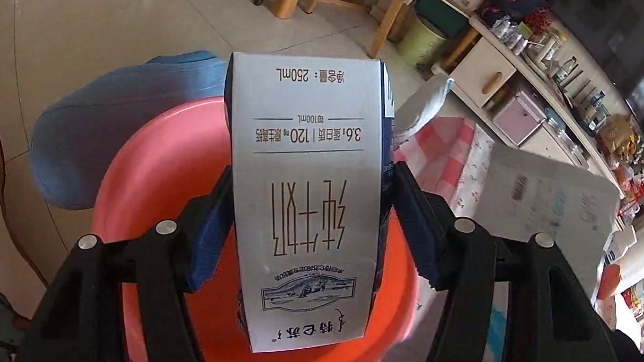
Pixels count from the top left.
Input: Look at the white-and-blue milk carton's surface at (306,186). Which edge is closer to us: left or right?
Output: the left edge
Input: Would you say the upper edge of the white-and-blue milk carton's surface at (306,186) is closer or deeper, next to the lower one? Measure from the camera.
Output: closer
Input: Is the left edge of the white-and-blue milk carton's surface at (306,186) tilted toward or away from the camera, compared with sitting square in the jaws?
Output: toward the camera
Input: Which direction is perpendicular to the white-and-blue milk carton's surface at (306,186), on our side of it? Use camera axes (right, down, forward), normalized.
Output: [0.21, 0.22, -0.95]
